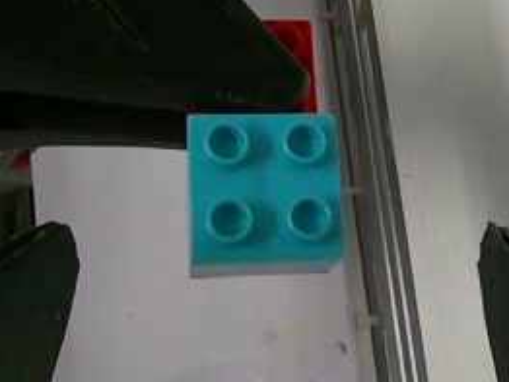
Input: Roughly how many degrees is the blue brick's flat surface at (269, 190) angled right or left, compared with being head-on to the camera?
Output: 1° right
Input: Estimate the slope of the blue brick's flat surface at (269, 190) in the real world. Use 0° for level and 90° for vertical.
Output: 62°
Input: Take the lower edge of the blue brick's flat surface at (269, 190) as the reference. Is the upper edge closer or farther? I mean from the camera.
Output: farther
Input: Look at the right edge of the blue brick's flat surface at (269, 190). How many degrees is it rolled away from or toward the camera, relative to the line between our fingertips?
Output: 4° away
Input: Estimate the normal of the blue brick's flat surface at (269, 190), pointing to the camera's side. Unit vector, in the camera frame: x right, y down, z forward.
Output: (0.00, -0.24, -0.97)
